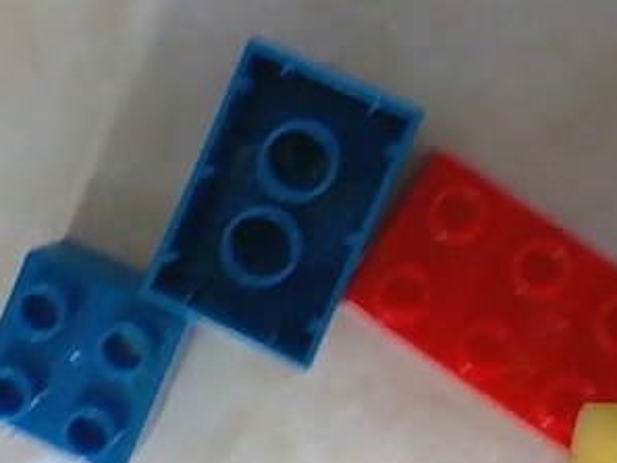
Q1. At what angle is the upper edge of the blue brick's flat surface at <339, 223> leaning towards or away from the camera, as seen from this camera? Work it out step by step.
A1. Normal (right, down, forward): [-0.07, 0.14, -0.99]
Result: 7° towards the camera

